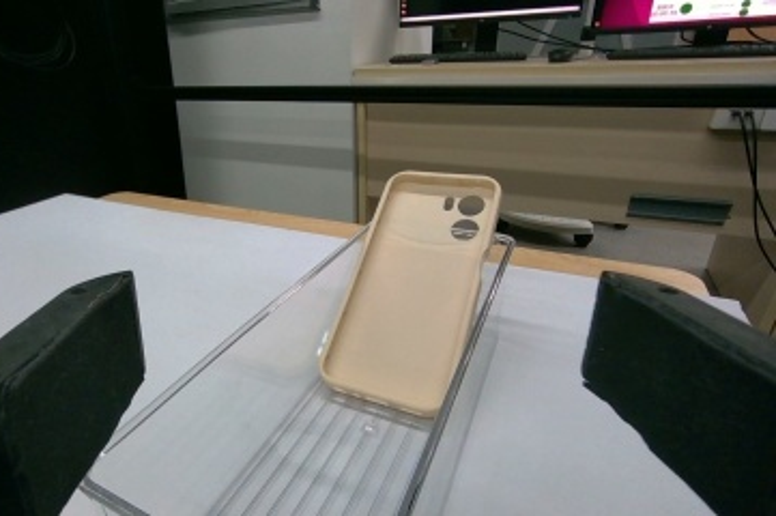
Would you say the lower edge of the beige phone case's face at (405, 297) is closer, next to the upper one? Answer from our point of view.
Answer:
yes
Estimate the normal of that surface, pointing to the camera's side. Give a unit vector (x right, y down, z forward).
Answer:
x=-0.14, y=-0.57, z=-0.81
